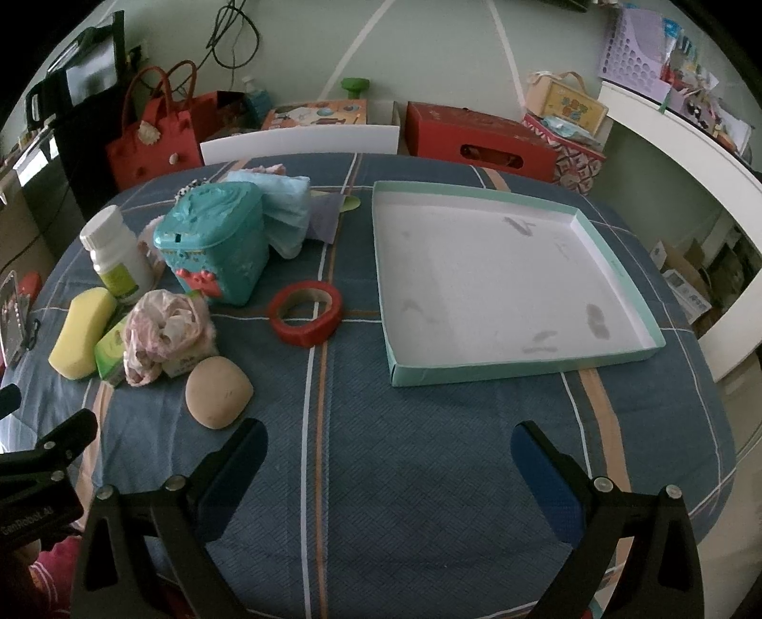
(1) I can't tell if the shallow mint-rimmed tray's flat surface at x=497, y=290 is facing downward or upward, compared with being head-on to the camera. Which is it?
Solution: Upward.
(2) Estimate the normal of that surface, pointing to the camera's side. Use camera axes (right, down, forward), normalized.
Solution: [0.05, -0.62, -0.79]
